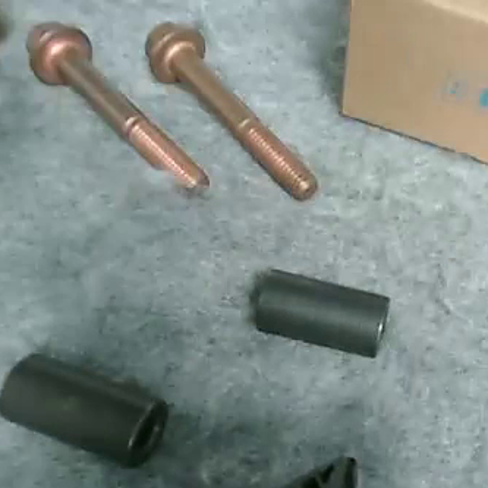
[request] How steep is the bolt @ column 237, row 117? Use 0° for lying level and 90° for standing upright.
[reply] 5 deg
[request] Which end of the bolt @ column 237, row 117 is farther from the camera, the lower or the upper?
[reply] upper
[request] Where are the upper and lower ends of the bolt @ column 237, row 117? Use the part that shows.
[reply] column 152, row 31 and column 312, row 194
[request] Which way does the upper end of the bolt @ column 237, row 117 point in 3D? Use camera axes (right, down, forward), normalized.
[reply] x=-0.61, y=-0.66, z=0.43
